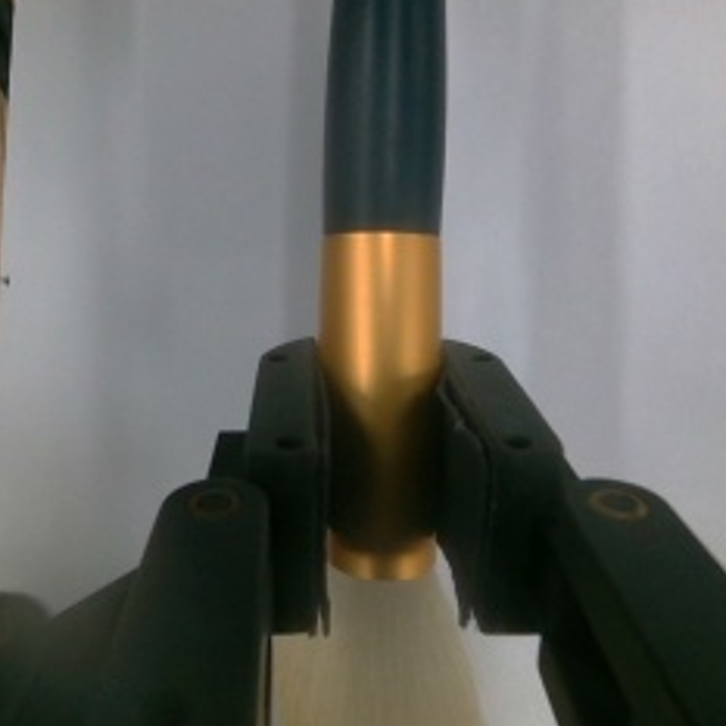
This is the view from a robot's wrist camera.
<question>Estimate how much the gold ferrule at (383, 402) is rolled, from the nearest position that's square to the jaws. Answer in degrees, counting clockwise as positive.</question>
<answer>-3</answer>
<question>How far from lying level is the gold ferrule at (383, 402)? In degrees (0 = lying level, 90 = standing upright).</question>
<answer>17°</answer>
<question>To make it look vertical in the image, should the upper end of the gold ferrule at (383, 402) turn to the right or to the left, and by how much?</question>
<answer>Turn it 1° to the right</answer>
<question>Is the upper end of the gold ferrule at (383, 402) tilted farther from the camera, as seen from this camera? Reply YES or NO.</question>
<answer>NO</answer>
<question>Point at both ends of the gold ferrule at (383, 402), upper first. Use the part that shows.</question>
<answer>(380, 232) and (387, 578)</answer>
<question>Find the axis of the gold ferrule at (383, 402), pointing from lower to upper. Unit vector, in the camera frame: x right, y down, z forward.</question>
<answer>(-0.03, -0.95, -0.31)</answer>
